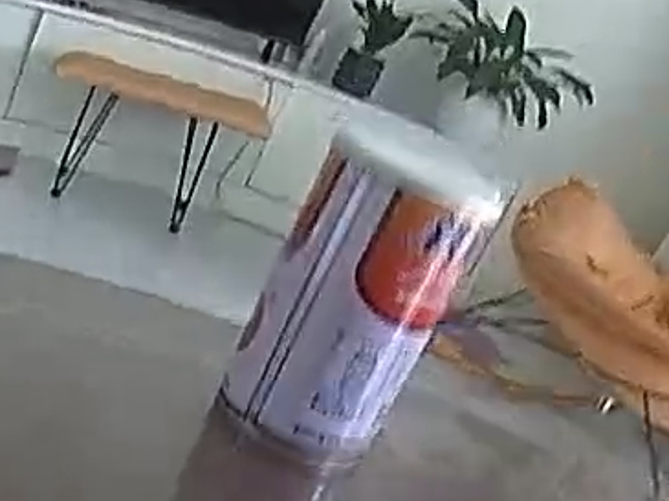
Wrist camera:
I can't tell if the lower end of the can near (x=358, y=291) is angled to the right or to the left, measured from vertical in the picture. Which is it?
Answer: left
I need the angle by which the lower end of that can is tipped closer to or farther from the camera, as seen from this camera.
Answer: farther by 14 deg
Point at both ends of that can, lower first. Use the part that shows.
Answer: (x=283, y=447) and (x=436, y=137)
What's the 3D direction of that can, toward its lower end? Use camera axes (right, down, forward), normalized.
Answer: (-0.40, 0.89, 0.21)
